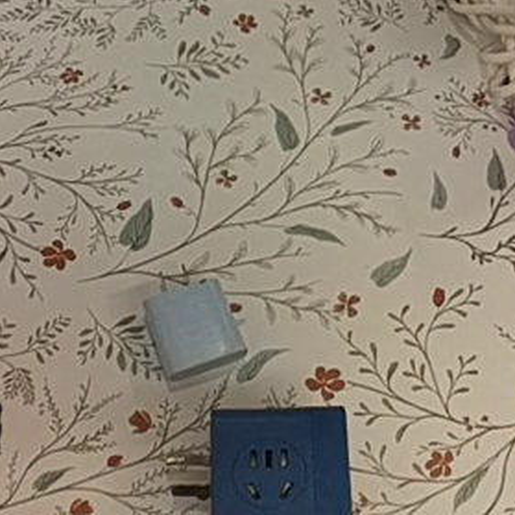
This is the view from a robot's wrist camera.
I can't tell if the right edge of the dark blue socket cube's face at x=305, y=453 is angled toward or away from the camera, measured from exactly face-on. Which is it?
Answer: Away.
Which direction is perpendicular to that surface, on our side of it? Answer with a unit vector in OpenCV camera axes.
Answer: (0.08, -0.34, -0.94)
